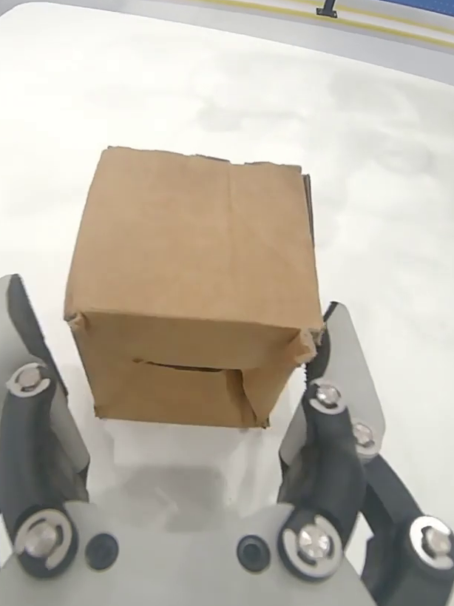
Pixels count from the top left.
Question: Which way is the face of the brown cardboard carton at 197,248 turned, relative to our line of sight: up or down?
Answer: Up.

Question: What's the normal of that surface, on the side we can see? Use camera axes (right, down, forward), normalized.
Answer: x=0.16, y=-0.59, z=-0.79

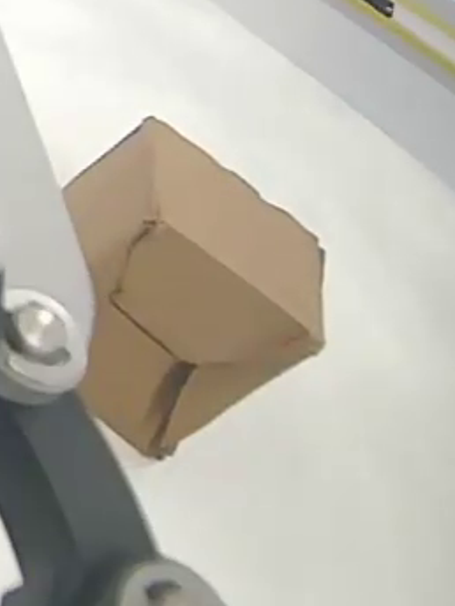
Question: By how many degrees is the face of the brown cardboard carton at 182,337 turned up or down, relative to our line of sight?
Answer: Down by 35 degrees.

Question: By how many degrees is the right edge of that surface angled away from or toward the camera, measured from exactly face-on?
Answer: Toward by 6 degrees.

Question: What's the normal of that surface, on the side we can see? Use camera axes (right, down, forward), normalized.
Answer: x=-0.04, y=0.54, z=-0.84

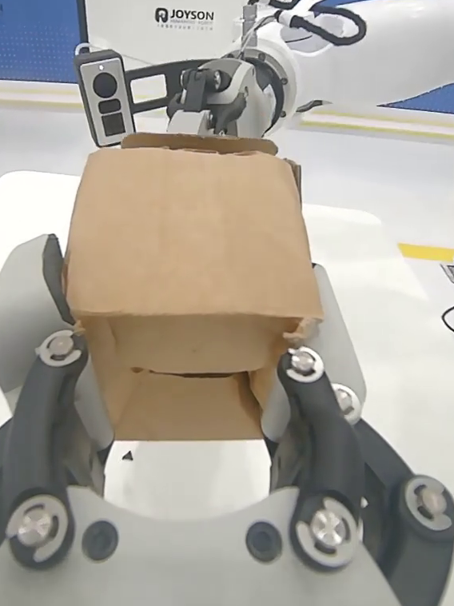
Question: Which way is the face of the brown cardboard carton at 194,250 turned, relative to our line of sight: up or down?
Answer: Up.

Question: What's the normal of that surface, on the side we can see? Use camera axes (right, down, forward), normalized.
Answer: x=0.12, y=-0.38, z=-0.92

